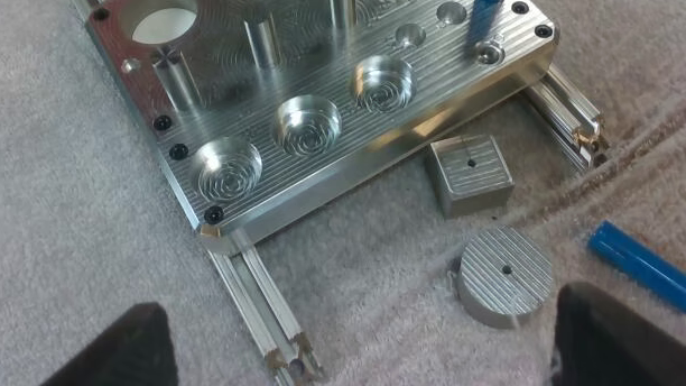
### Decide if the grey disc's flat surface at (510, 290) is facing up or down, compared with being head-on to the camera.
up

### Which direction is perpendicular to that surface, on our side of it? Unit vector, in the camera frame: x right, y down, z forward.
[-0.06, -0.40, -0.92]

